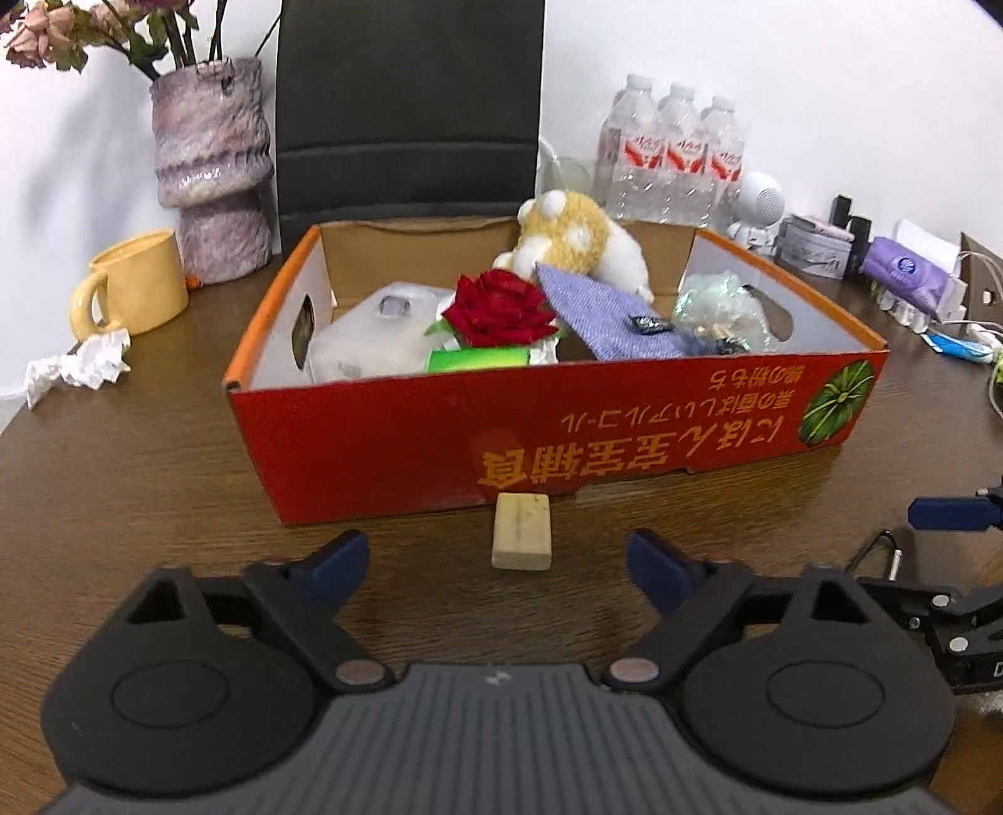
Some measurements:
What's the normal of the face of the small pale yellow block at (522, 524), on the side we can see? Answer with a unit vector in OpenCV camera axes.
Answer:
[0.03, -0.79, -0.61]
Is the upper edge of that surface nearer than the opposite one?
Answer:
no
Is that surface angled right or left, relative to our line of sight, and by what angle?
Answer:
5 degrees right
